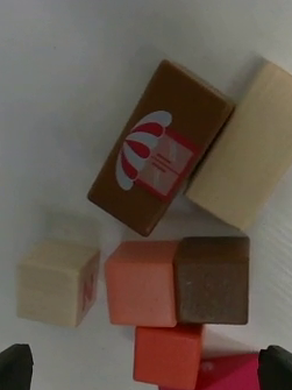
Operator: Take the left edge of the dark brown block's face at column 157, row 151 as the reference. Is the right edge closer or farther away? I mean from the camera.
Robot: closer
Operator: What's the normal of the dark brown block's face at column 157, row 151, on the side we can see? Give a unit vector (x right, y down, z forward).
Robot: x=-0.22, y=0.21, z=-0.95
